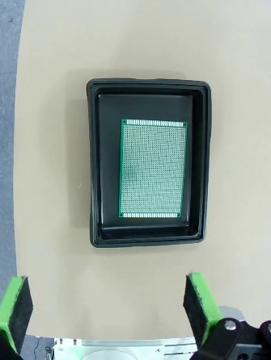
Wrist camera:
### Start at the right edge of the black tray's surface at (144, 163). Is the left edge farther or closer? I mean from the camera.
closer

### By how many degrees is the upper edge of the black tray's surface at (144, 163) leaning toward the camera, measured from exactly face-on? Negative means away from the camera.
7

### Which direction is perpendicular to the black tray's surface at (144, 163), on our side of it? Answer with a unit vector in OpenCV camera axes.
(0.13, 0.18, -0.97)

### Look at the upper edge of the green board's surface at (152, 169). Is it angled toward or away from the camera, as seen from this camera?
toward

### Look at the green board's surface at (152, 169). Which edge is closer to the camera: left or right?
left

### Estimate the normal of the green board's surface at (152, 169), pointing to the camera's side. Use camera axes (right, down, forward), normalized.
(0.13, 0.18, -0.98)

